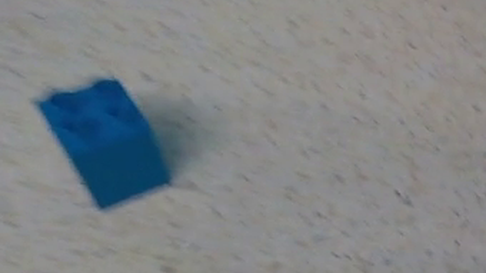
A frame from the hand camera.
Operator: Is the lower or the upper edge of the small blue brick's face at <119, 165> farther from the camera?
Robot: the lower edge
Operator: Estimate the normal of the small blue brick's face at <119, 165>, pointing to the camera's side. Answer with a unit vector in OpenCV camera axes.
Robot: (0.44, 0.64, -0.64)
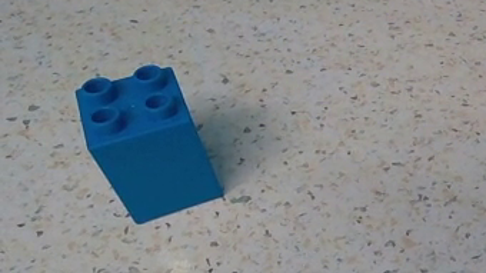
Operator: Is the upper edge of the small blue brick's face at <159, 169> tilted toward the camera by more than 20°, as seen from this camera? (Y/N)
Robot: Y
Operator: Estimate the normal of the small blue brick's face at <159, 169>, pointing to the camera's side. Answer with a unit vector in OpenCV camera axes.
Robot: (0.24, 0.61, -0.75)
